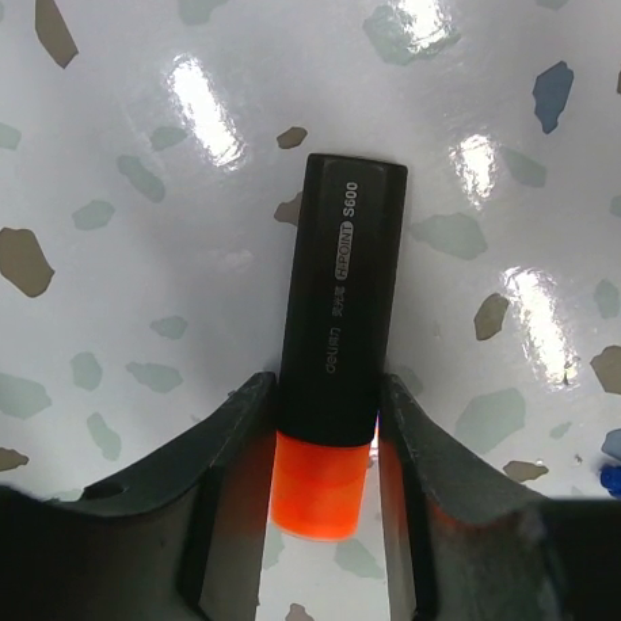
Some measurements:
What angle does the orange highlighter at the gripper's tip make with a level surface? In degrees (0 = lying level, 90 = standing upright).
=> 8 degrees
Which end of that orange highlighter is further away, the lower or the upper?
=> lower
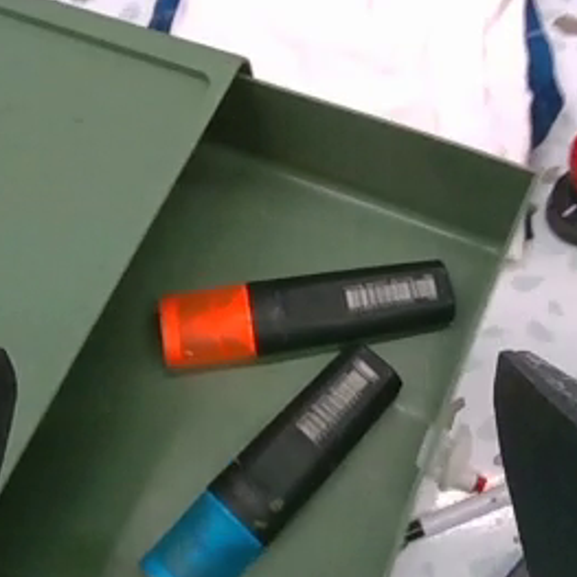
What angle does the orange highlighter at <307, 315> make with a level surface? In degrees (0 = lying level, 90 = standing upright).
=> 7 degrees
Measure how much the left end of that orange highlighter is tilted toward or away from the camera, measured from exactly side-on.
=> toward by 4 degrees
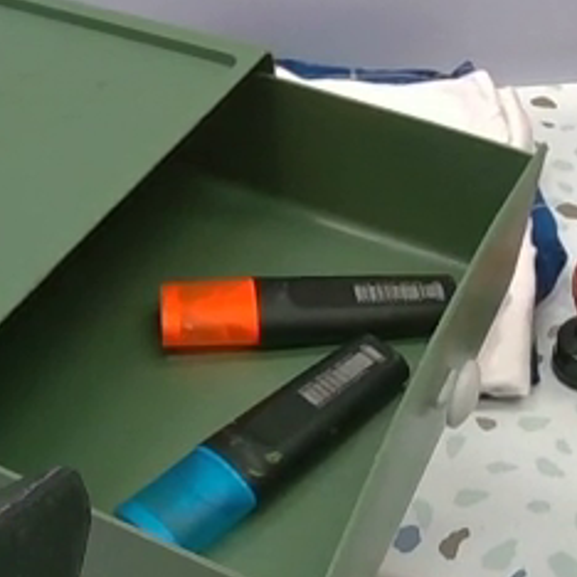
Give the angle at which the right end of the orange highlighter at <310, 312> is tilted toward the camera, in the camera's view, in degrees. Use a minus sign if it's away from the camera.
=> -8
